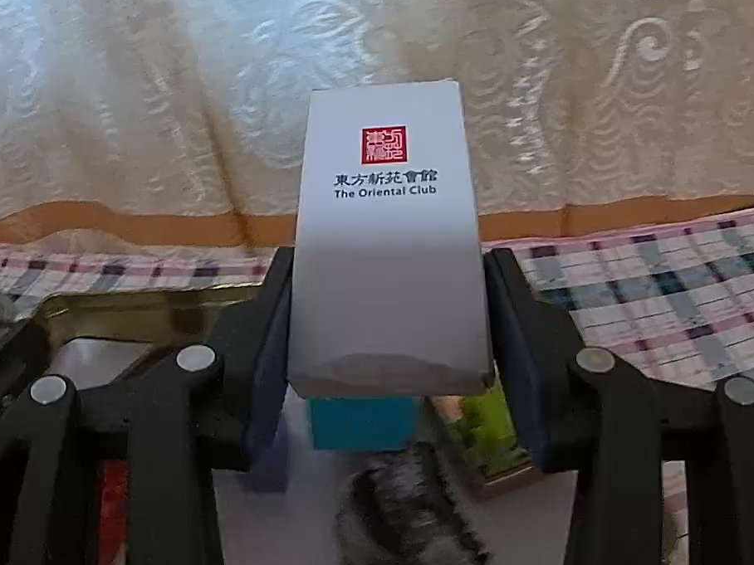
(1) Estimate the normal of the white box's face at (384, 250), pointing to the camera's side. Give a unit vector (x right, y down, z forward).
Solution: (-0.08, -0.34, -0.94)
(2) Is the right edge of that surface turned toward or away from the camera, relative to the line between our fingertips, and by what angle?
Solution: toward by 3 degrees
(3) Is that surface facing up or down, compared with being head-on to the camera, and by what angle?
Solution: up by 23 degrees
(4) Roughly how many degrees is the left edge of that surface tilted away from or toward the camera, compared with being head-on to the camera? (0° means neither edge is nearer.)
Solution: away by 4 degrees
